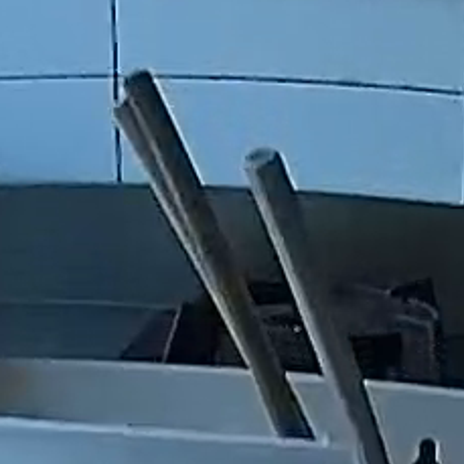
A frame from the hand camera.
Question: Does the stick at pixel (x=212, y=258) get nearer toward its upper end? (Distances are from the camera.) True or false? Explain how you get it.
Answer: Ends: upper (x=121, y=76); lower (x=296, y=444)
Axis, lower to upper (right, down, forward): x=-0.40, y=-0.90, z=-0.14
Result: True.

